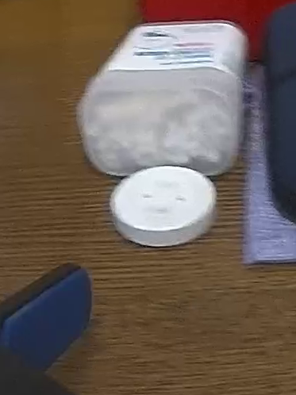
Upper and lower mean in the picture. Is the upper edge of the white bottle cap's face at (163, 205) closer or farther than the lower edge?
Farther.
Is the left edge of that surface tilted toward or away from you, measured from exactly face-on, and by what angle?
Away by 8°.
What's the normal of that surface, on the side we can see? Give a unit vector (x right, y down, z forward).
x=-0.11, y=-0.76, z=-0.64
